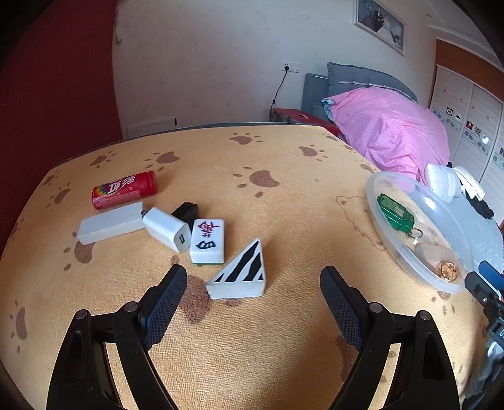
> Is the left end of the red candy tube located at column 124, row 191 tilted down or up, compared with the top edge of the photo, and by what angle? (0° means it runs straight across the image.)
19° down
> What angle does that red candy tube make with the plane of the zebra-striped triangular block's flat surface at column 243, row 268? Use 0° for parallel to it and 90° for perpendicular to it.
1°
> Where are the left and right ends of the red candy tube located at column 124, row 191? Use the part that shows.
column 92, row 203 and column 156, row 180
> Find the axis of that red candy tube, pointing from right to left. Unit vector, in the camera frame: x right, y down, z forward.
[-0.90, 0.27, -0.36]
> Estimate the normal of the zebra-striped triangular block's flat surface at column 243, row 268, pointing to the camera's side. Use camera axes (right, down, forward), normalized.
[0.05, -0.72, -0.69]
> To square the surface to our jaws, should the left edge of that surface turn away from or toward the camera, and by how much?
turn it 2° away from the camera
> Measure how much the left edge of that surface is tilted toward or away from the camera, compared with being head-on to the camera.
1° toward the camera
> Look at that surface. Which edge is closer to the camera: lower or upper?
the lower edge
